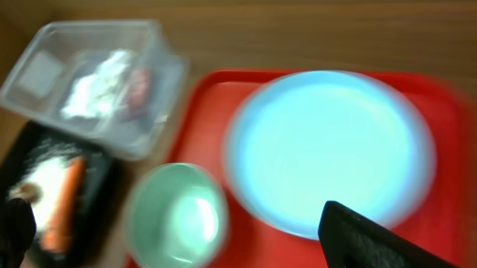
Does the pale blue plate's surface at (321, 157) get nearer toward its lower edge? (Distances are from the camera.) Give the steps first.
Normal (right, down, forward): x=-0.33, y=-0.38, z=-0.86
Result: Yep
